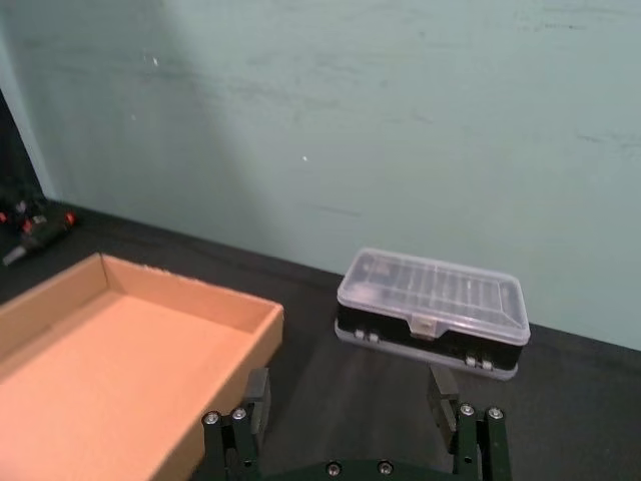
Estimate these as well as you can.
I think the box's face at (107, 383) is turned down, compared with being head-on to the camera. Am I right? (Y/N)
N
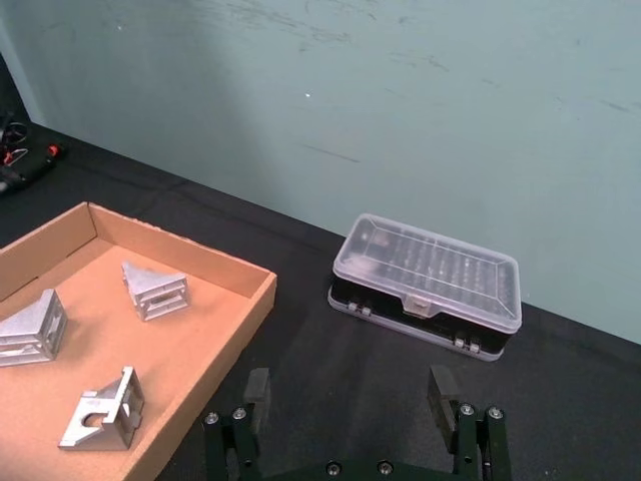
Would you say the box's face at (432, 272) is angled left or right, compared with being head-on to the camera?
right
